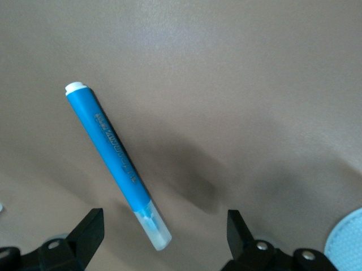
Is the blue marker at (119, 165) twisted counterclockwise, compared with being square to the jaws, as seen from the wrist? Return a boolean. true
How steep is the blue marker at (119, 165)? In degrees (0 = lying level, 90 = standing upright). 1 deg
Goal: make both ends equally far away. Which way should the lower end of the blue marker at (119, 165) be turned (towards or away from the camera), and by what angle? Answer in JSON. {"turn": "towards", "degrees": 11}
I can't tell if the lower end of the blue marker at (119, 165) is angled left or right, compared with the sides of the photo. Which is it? right
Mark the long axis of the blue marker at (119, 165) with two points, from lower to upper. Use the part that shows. (165, 247) and (72, 82)
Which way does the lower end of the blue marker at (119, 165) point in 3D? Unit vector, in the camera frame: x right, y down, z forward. (0.43, 0.88, 0.18)
